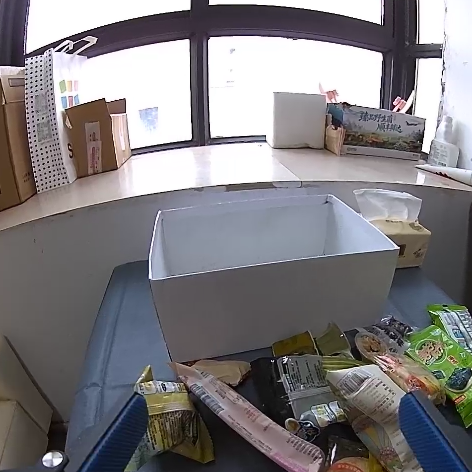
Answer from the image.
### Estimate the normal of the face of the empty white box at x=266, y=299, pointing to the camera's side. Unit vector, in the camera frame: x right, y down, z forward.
(0.17, 0.41, -0.90)

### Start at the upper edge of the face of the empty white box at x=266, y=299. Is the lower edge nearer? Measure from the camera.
no

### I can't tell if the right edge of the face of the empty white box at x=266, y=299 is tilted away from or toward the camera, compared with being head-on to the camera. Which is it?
away

